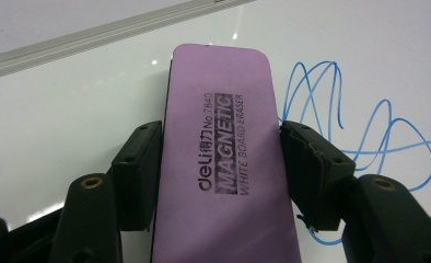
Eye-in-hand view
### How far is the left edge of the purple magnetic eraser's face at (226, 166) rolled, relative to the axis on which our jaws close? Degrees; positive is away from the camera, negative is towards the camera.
-4

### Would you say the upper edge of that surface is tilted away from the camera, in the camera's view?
yes

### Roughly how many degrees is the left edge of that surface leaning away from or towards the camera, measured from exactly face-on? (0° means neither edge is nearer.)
towards by 11 deg

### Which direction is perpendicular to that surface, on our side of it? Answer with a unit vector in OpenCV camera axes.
[0.14, -0.42, -0.90]

